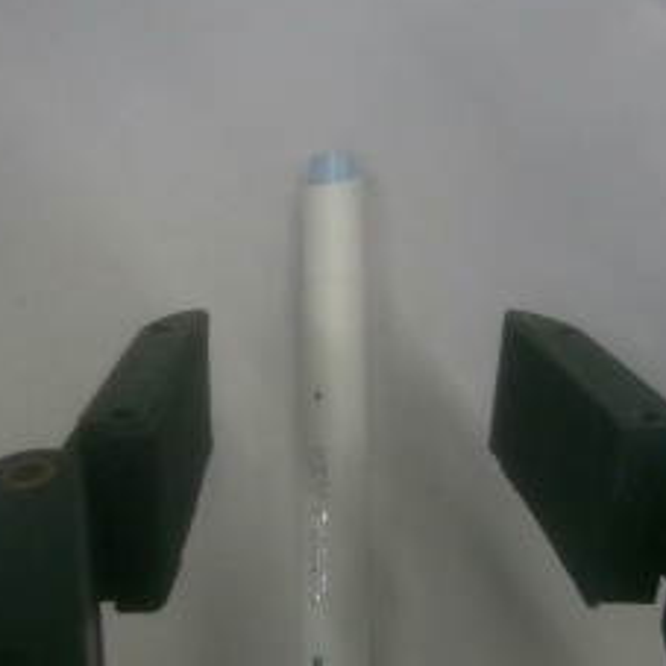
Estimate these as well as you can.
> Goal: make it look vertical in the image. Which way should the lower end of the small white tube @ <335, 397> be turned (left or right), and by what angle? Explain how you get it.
Ends: lower <339, 665>; upper <330, 153>
Result: turn it left by 1 degree
